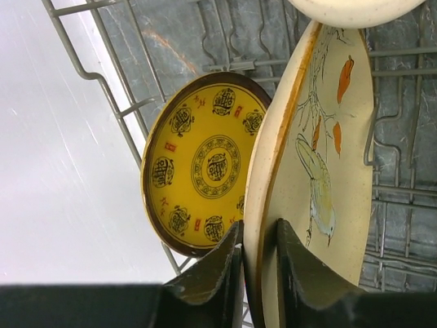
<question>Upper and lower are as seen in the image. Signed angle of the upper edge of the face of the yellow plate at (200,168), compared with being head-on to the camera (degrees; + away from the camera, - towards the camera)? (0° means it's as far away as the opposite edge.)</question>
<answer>-14</answer>
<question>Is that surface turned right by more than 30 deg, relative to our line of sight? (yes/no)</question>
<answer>Yes</answer>
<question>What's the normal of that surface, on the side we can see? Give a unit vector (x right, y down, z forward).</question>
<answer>[0.67, 0.17, -0.72]</answer>
